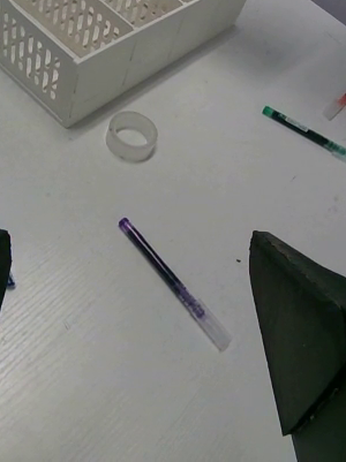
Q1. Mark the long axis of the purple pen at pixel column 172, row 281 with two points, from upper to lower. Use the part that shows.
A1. column 120, row 220 and column 228, row 346

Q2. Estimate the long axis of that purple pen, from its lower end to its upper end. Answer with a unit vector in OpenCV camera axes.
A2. x=-0.65, y=-0.75, z=0.13

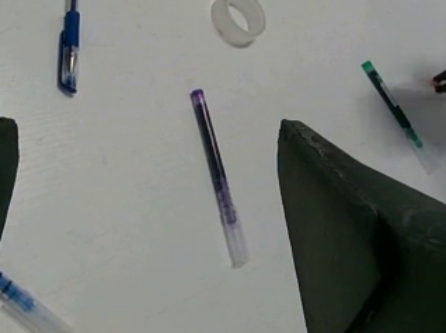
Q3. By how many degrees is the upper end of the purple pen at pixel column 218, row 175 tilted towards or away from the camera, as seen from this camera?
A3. 4° away

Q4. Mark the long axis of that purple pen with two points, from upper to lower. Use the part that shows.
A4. column 196, row 90 and column 242, row 266

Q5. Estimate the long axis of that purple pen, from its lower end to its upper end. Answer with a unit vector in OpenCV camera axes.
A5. x=-0.25, y=-0.97, z=0.08

